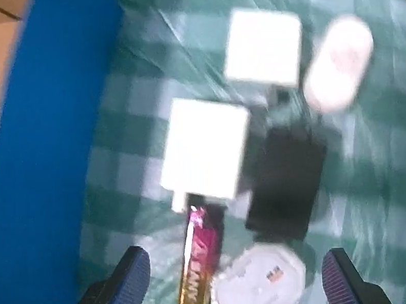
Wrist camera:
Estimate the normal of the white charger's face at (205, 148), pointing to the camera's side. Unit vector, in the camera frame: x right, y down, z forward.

[-0.18, -0.07, -0.98]

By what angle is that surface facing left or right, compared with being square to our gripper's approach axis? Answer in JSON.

{"direction": "left", "degrees": 5}

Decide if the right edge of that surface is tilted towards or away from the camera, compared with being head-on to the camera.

towards

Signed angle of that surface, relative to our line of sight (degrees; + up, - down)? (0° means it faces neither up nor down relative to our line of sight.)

5

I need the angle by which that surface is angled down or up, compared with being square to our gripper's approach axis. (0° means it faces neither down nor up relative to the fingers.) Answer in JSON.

{"direction": "up", "degrees": 15}

